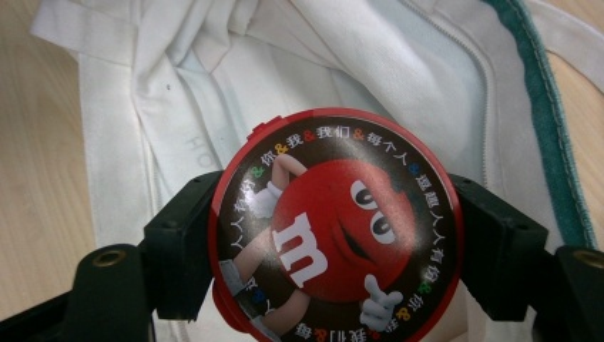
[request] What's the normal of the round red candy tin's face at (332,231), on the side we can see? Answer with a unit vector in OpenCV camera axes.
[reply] [-0.01, -0.07, -1.00]
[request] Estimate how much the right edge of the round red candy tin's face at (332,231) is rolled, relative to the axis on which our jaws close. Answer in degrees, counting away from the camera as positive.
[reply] -1
